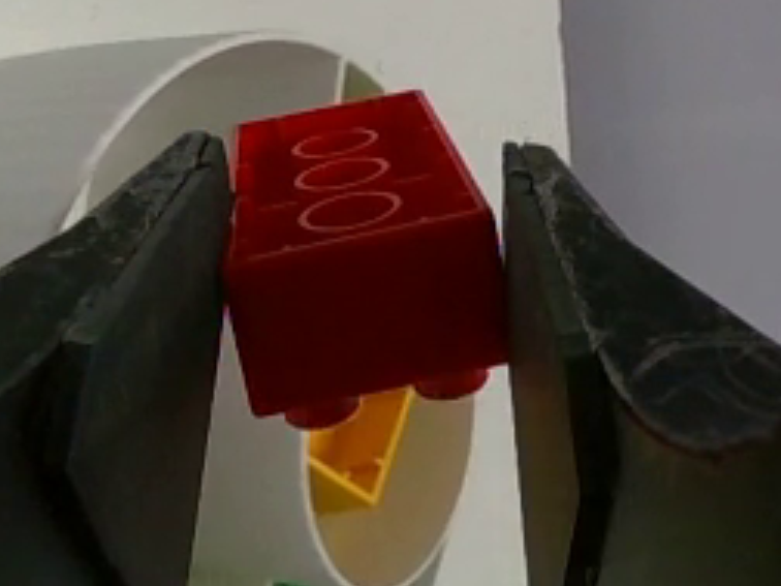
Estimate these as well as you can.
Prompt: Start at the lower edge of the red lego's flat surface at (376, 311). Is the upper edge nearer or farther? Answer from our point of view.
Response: Nearer

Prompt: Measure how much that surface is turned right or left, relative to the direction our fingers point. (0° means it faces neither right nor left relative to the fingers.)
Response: 7° right

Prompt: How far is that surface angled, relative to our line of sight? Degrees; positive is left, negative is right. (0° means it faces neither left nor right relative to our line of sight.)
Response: -4

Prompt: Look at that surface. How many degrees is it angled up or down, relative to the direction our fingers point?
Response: 40° up

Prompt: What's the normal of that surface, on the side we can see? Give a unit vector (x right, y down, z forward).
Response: (0.07, 0.38, -0.92)

